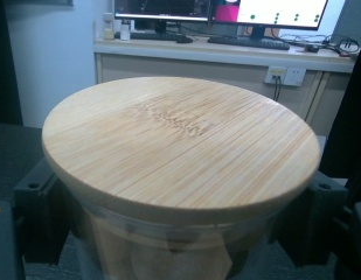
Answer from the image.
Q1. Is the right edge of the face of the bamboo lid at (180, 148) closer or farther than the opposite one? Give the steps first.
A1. Normal (right, down, forward): [0.10, -0.83, -0.55]
Result: farther

